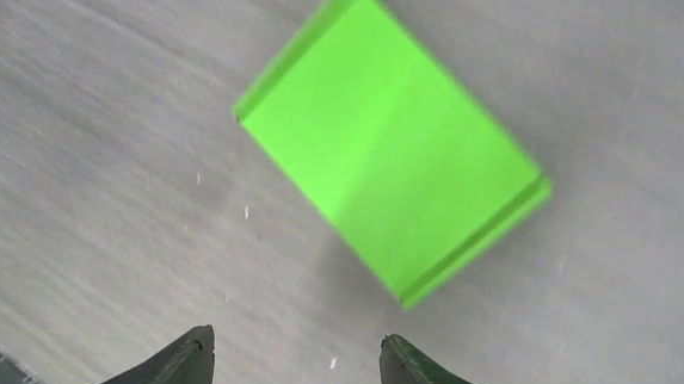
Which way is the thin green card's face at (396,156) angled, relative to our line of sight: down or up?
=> Up
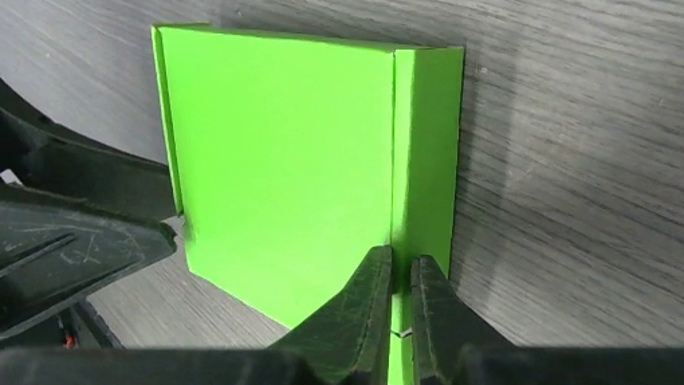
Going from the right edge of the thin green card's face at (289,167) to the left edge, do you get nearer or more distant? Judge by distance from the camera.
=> More distant
